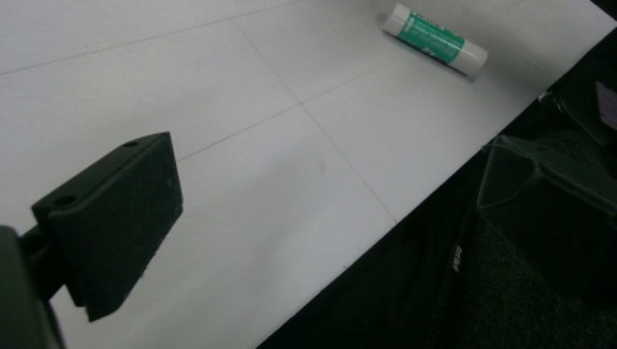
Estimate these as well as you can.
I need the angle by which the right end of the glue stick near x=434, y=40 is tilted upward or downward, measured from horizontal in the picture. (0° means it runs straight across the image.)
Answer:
28° downward
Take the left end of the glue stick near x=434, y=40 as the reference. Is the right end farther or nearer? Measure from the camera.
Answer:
Farther
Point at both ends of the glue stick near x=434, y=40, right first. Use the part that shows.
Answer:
x=482, y=66 and x=388, y=16
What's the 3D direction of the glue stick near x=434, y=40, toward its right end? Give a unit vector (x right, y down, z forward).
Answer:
[0.90, 0.43, 0.08]
